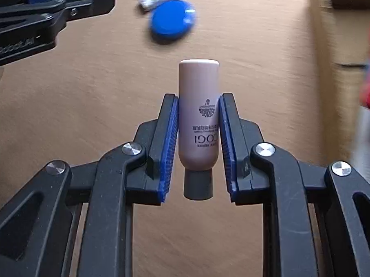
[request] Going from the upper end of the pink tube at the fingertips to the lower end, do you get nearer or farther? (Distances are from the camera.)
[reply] farther
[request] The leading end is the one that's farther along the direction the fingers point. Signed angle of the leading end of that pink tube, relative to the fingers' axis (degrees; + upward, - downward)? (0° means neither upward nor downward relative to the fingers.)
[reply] 63
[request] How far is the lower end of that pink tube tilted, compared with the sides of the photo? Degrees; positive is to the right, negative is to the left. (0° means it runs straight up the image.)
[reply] 0
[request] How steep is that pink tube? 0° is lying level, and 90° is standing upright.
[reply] 20 degrees
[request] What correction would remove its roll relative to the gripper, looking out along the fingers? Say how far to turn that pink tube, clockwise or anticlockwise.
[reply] 0 degrees
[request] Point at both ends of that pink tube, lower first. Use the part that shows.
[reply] (199, 199) and (199, 59)
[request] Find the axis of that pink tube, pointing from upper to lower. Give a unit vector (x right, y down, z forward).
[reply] x=0.00, y=0.98, z=0.19
